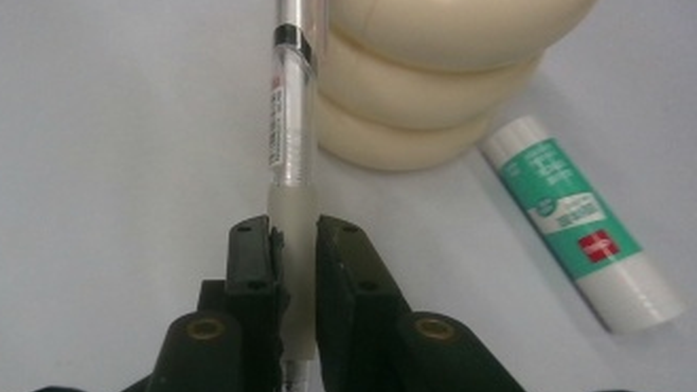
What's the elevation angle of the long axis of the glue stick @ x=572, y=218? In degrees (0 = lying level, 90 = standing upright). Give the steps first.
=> Ends: upper x=505, y=126; lower x=650, y=325
Axis, lower to upper (right, down, forward): x=-0.44, y=-0.83, z=0.34
Up: x=0.21, y=-0.45, z=-0.87
Result: 1 degree
